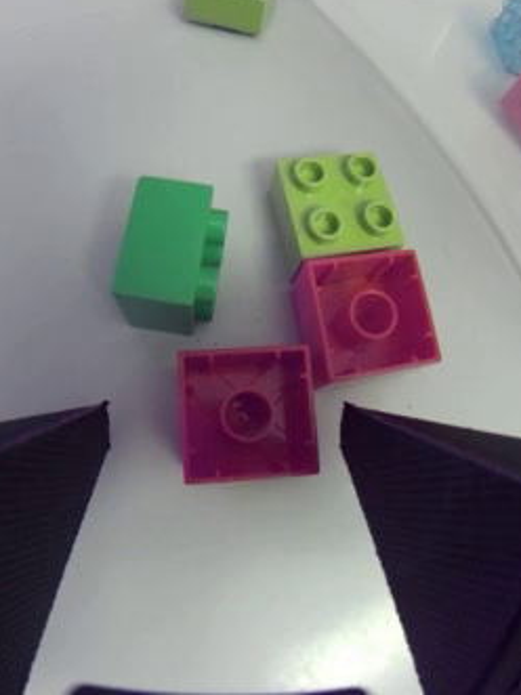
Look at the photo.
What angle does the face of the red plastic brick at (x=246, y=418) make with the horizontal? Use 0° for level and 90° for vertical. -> 5°
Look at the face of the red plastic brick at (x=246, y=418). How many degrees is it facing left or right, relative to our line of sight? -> right by 3°
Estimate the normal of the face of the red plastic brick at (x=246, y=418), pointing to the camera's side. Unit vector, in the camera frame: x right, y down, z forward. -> (0.07, -0.27, -0.96)
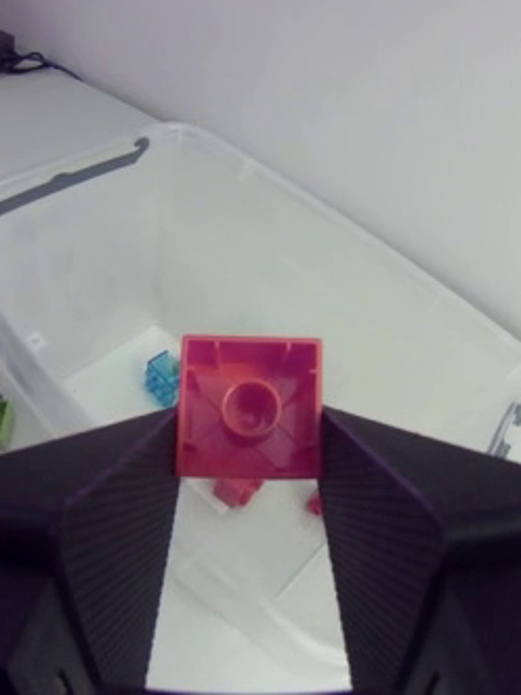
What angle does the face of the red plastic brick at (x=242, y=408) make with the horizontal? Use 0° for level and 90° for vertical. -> 31°
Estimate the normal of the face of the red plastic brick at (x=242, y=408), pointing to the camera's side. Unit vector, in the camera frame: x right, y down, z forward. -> (0.04, -0.16, -0.99)
